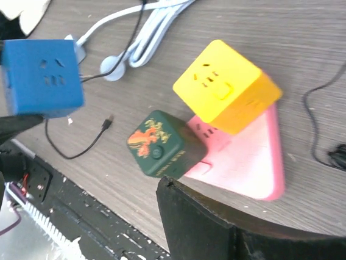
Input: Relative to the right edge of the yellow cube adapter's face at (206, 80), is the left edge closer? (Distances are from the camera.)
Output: no
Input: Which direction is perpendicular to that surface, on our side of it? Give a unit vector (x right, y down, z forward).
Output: [-0.53, -0.20, -0.83]
